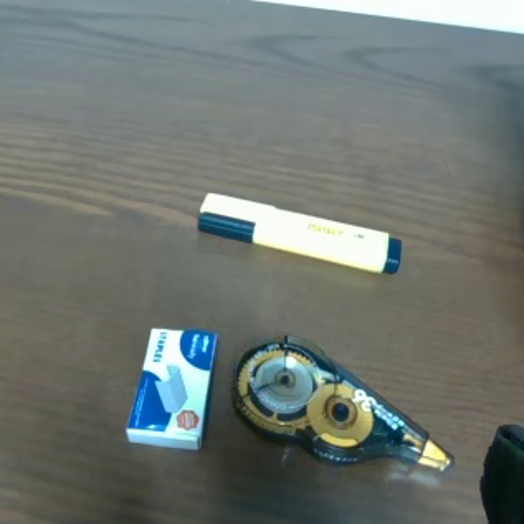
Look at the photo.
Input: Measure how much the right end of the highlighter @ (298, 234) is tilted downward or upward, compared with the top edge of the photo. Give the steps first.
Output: Ends: right (401, 259); left (200, 210)
Result: down by 14°
